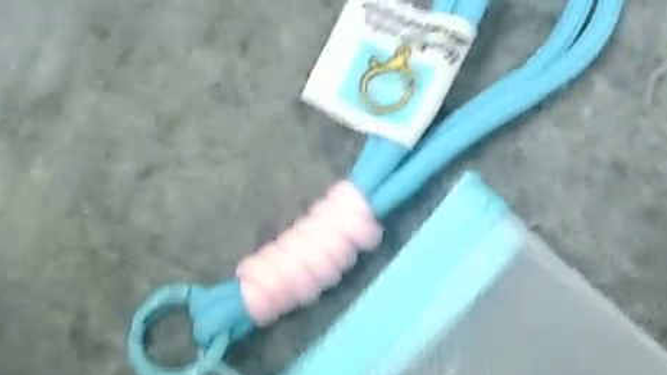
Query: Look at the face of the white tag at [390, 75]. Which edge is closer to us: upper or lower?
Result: The lower edge
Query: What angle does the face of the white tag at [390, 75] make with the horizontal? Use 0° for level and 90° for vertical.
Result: 7°
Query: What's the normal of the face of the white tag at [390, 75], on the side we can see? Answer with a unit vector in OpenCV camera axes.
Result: [-0.03, -0.25, -0.97]
